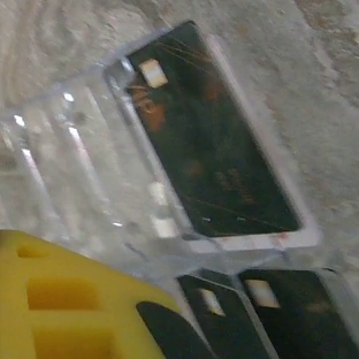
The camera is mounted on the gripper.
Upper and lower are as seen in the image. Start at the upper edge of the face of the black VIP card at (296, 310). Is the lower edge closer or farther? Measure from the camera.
Farther.
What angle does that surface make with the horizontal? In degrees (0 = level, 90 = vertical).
50°.
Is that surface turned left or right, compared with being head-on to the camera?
Left.
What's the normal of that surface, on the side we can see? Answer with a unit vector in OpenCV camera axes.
[-0.48, 0.24, -0.84]
